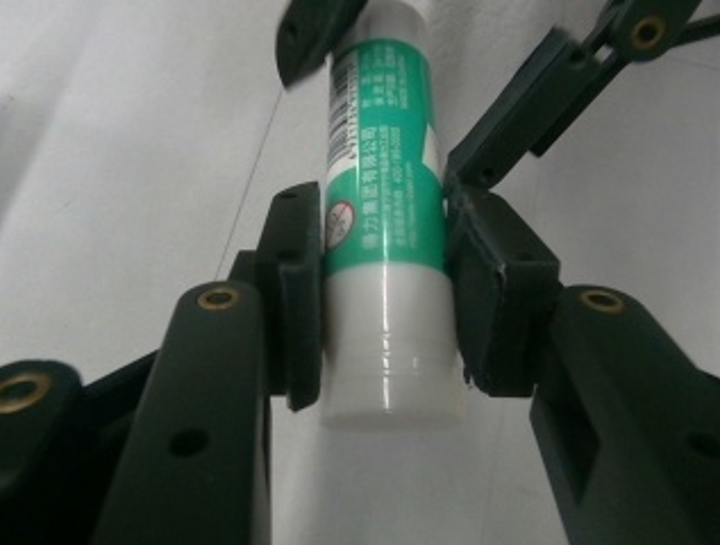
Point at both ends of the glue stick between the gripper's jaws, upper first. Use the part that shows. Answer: (381, 0) and (389, 428)
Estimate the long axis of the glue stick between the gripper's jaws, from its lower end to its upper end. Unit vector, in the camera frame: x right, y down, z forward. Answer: x=0.00, y=-0.92, z=0.38
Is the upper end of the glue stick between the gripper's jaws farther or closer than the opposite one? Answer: farther
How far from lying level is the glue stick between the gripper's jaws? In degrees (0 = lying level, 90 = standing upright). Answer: 6°
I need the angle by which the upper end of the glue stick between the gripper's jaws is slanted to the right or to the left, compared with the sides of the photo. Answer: 1° left
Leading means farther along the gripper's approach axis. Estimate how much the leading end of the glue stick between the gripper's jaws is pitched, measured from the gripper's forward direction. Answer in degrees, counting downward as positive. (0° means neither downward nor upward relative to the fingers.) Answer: -50
